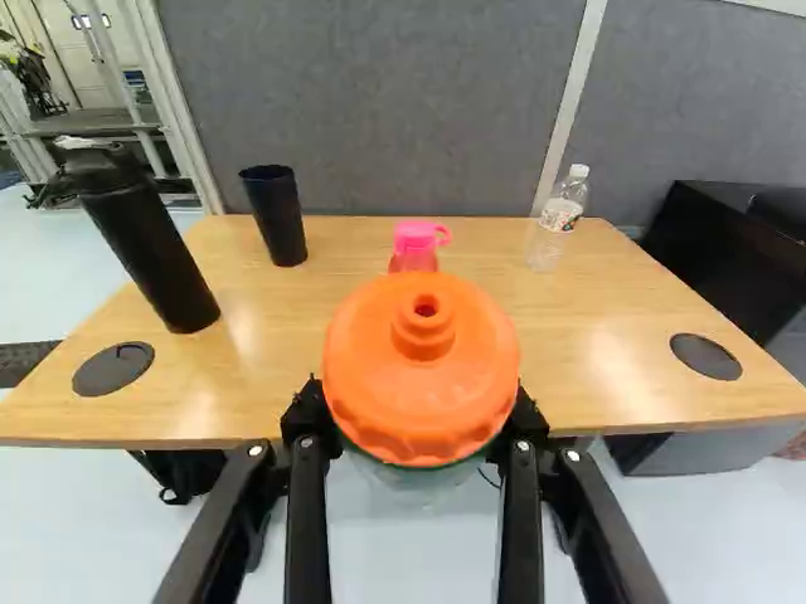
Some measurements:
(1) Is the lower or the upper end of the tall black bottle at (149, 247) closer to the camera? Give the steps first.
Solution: Ends: lower (202, 328); upper (87, 146)
Axis, upper to lower (right, down, forward): (0.03, 0.77, 0.64)
Result: upper
